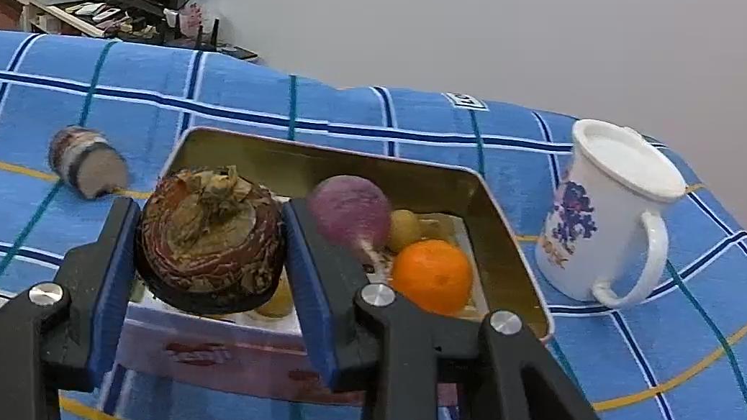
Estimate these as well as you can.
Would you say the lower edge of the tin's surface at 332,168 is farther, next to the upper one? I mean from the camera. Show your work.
Normal (right, down, forward): x=0.10, y=0.67, z=-0.74
Result: yes
